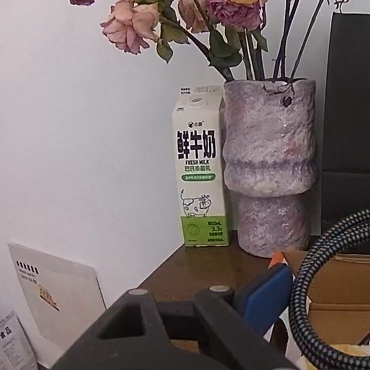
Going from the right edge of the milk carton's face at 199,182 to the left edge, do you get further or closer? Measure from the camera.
Further

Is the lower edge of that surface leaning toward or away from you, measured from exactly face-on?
Away from me

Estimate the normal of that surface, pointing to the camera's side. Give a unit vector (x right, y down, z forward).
x=-0.28, y=0.26, z=-0.92

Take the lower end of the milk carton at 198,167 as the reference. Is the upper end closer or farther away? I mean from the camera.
Closer

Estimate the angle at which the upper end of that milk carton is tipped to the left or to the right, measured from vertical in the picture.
4° to the left

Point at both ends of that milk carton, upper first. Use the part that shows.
195,86 and 207,248

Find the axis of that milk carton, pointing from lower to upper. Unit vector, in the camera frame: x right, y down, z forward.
x=-0.09, y=-0.97, z=-0.23

